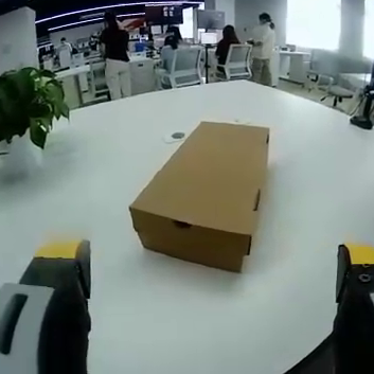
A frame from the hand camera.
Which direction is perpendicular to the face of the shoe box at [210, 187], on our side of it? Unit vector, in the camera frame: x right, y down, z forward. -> x=-0.08, y=-0.78, z=-0.62
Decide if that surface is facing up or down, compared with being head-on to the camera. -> up
